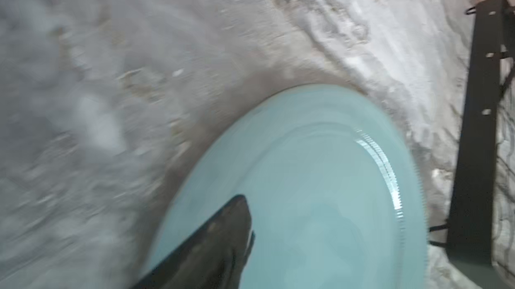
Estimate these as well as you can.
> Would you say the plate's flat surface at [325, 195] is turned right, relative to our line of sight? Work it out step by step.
Normal (right, down, forward): [0.39, 0.00, -0.92]
Result: Yes
